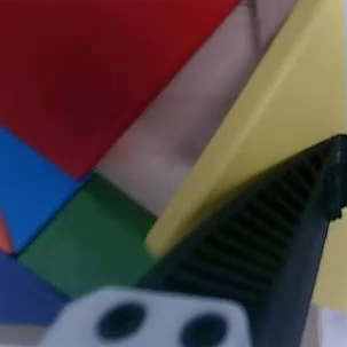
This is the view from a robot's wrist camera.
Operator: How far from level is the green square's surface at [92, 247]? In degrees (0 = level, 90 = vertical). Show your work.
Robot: Normal (right, down, forward): x=-0.17, y=0.34, z=-0.93
Up: x=-0.39, y=0.54, z=-0.74
Result: 20°
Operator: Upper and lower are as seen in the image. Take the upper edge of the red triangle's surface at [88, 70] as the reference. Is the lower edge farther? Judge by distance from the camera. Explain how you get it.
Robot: Normal (right, down, forward): x=-0.41, y=0.47, z=-0.78
Result: yes
